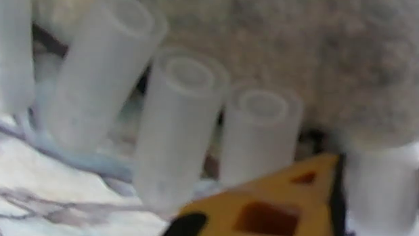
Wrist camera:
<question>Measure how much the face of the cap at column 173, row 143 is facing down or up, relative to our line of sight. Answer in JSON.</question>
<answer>{"direction": "down", "degrees": 44}</answer>
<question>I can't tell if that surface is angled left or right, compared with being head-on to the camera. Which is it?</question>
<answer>Left</answer>
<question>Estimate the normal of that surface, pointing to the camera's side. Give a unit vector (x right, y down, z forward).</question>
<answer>x=-0.08, y=0.64, z=-0.76</answer>
